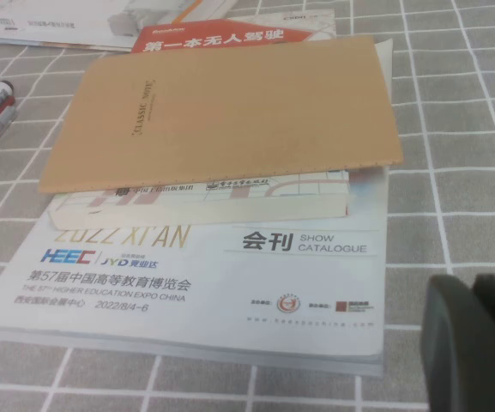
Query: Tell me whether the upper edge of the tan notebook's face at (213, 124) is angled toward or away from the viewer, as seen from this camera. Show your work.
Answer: Normal (right, down, forward): x=-0.15, y=-0.66, z=-0.74
Result: Away
